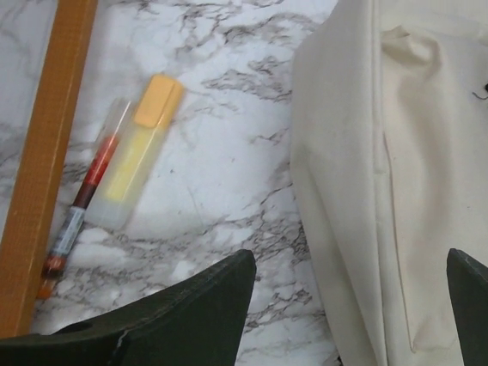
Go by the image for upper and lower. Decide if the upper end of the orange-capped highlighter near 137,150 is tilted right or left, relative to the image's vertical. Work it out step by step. Ends: upper 171,77; lower 103,226
Result: Right
